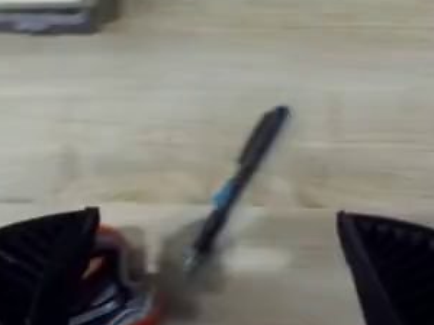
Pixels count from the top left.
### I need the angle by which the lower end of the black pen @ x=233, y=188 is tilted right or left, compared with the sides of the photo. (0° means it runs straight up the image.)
29 degrees left.

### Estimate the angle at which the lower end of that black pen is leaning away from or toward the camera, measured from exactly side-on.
8 degrees toward.

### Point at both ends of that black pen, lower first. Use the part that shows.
x=186, y=272 and x=280, y=104

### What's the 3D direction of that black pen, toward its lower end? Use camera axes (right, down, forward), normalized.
(-0.49, 0.86, -0.16)

